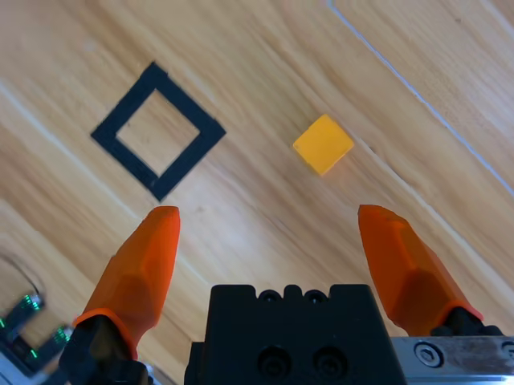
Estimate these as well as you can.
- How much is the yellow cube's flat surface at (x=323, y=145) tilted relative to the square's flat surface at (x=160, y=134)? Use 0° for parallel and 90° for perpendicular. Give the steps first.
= Normal (right, down, forward): x=-0.07, y=0.12, z=-0.99
Other normal: x=-0.06, y=0.10, z=-0.99
Result: 1°
